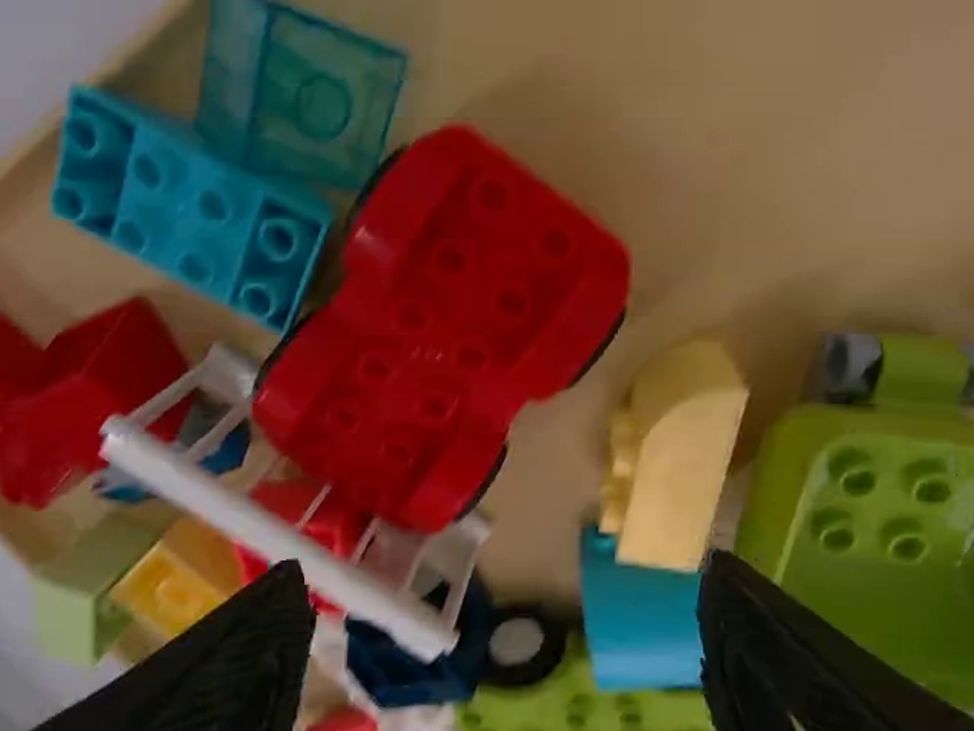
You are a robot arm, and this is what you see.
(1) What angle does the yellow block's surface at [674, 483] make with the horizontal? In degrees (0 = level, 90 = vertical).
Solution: 2°
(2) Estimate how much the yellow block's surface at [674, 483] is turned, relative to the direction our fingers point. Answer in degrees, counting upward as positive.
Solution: 6
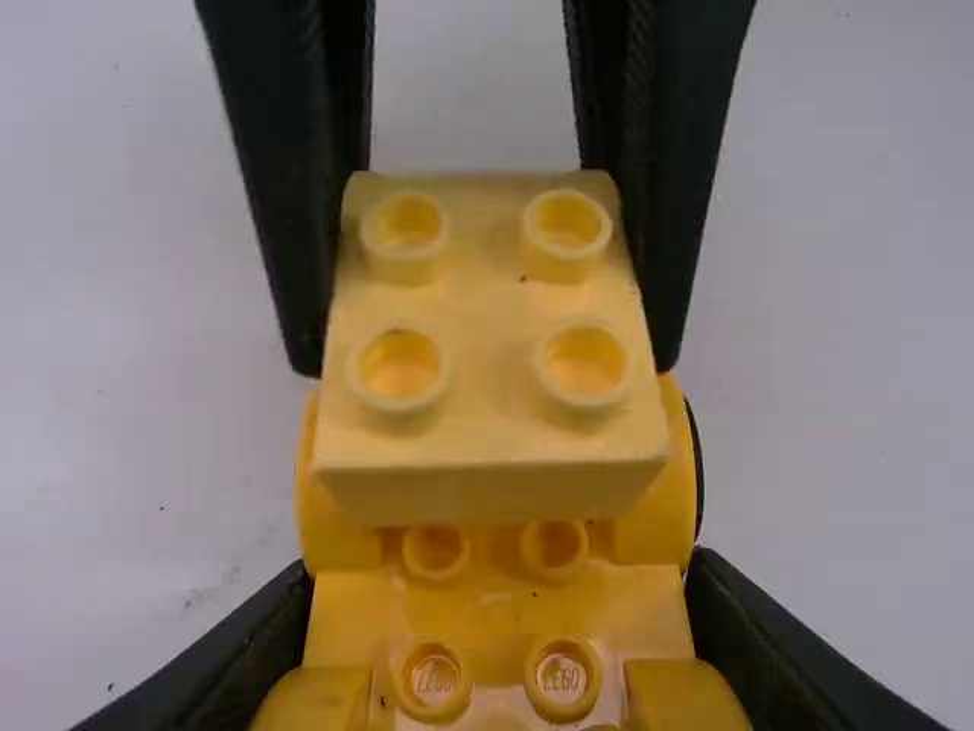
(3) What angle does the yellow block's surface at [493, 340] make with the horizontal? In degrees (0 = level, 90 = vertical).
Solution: 9°
